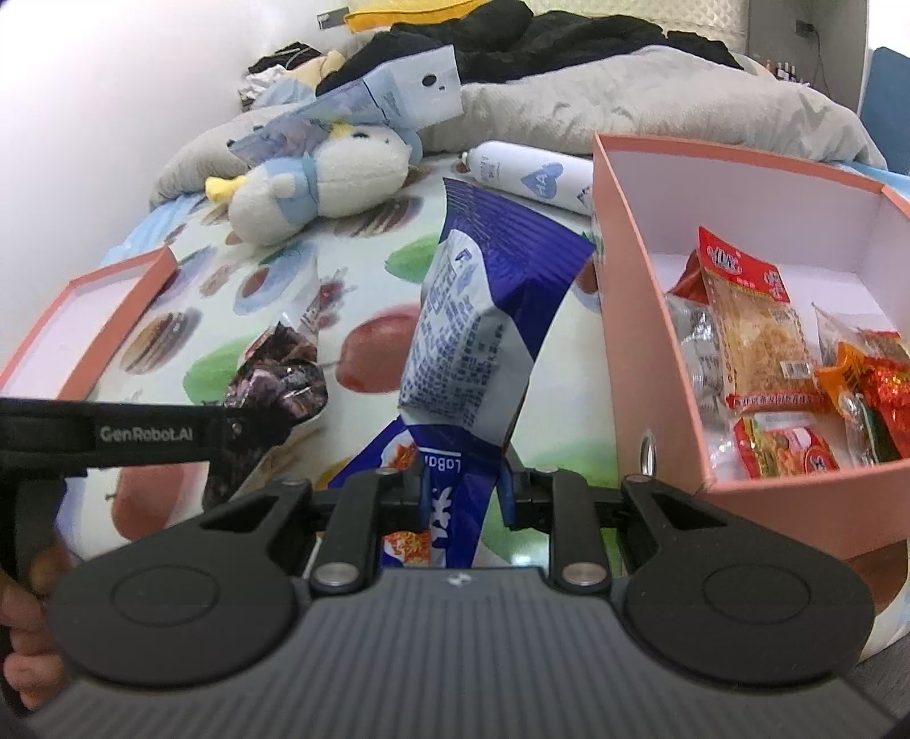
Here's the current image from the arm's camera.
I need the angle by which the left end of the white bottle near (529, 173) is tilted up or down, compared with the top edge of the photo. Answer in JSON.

{"direction": "up", "degrees": 17}

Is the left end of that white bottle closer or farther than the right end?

Farther.

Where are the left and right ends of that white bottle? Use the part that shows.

(461, 155) and (596, 195)

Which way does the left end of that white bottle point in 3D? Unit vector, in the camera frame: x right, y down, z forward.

(-0.71, -0.49, 0.51)

